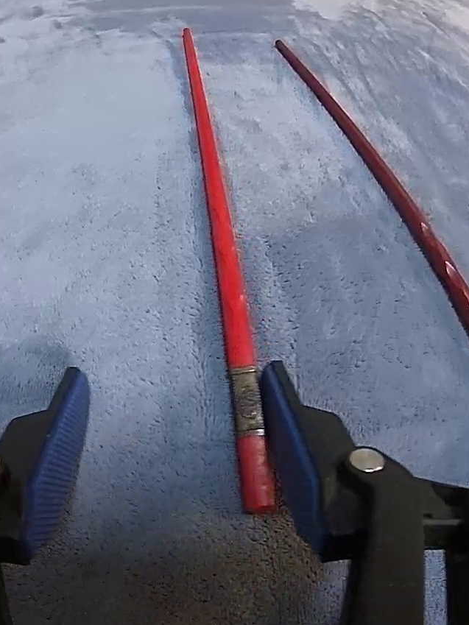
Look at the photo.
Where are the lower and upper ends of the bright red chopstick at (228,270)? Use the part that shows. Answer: (259,513) and (185,28)
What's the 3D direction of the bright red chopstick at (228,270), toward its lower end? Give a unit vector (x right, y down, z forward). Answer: (0.13, 0.88, -0.46)
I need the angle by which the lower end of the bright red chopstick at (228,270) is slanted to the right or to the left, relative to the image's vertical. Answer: 9 degrees right
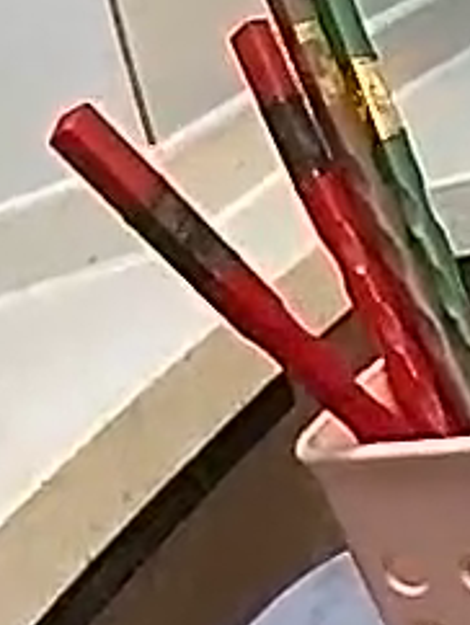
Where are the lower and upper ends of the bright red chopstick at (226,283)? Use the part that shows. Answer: (397,451) and (62,115)
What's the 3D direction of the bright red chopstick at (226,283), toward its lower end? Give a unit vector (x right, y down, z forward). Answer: (0.69, 0.65, 0.32)
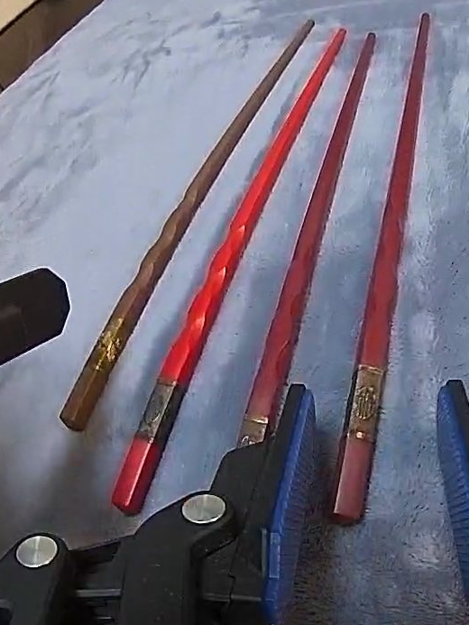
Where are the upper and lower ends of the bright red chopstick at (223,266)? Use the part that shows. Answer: (344,28) and (122,511)
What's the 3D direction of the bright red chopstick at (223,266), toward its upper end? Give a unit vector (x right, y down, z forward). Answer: (0.34, -0.82, 0.47)
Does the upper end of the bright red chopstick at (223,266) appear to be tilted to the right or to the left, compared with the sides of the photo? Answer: Right
